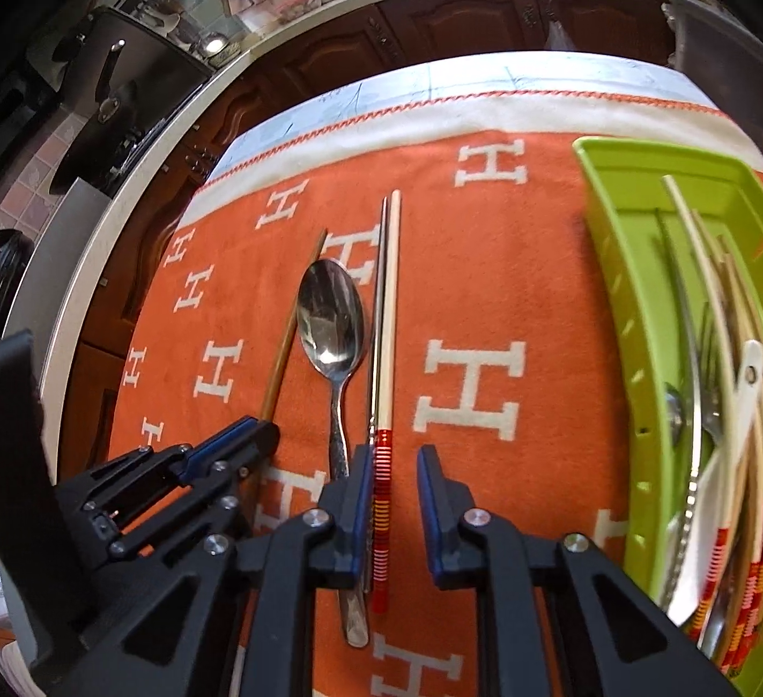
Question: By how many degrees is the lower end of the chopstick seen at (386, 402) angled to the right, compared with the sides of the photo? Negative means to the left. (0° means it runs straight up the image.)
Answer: -2

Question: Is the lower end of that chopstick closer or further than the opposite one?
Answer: closer

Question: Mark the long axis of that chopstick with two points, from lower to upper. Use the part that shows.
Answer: (378, 613) and (395, 189)

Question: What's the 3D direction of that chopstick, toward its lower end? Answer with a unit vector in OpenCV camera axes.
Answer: [-0.05, 0.93, -0.36]

